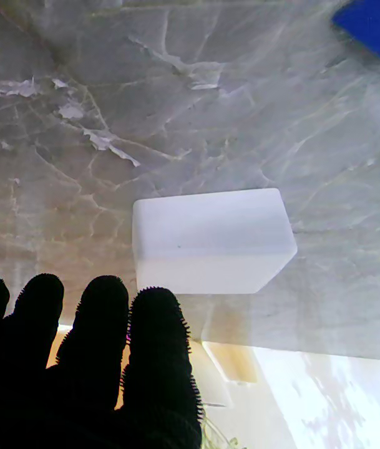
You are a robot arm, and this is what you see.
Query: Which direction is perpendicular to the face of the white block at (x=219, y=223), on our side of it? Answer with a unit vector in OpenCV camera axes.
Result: [0.17, -0.40, -0.90]
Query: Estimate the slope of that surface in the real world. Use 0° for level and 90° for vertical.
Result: 86°.
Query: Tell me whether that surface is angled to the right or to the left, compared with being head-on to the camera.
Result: To the right.
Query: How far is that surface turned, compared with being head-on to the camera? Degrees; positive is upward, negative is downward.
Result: 24
